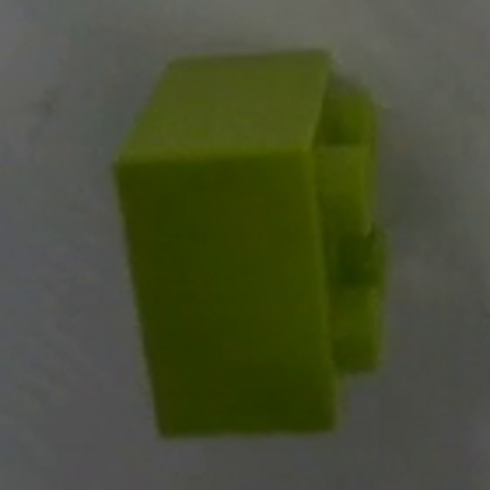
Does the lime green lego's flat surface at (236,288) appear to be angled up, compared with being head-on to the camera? no
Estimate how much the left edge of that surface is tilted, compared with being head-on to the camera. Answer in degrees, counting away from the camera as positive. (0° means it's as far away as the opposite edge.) 7
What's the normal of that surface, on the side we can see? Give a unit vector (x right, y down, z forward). (-0.10, 0.43, -0.90)
